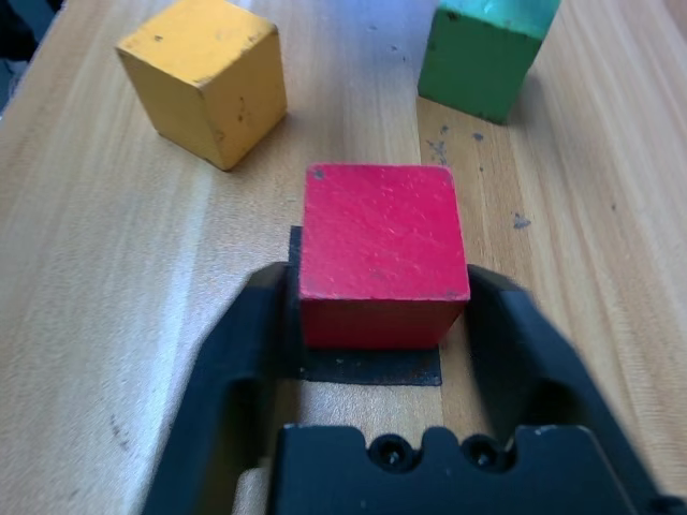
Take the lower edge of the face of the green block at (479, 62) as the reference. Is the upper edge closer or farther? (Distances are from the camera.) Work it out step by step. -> Normal (right, down, forward): [-0.42, 0.80, -0.43]
Result: closer
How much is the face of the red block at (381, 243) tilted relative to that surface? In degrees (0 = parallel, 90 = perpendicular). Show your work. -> Normal (right, down, forward): [0.03, -0.45, -0.89]
Other normal: [-0.42, 0.80, -0.43]
Result: 89°
